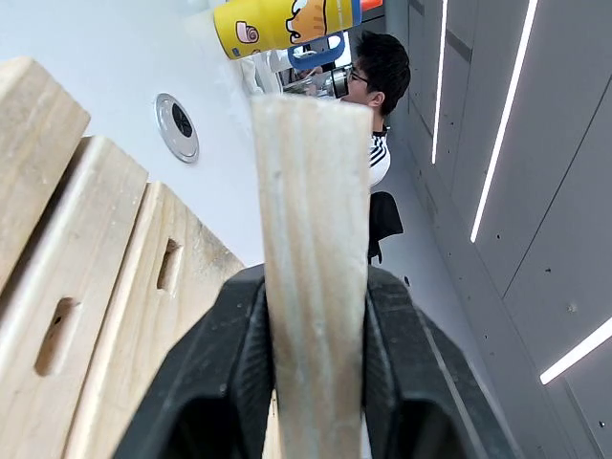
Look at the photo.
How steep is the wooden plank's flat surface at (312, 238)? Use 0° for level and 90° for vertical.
82 degrees.

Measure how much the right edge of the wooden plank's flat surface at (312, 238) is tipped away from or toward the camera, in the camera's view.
Toward the camera by 2 degrees.

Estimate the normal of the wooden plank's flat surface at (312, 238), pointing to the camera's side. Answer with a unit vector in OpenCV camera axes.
x=-0.05, y=0.08, z=-1.00

